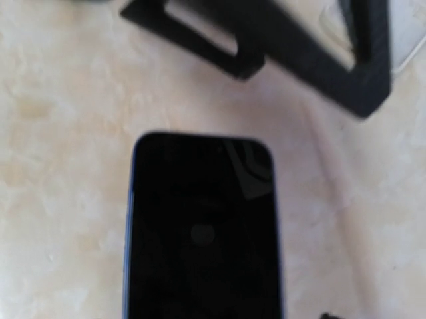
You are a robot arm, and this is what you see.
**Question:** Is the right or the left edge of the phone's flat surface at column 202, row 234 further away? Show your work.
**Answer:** Normal (right, down, forward): [0.22, -0.37, -0.90]
Result: The right edge

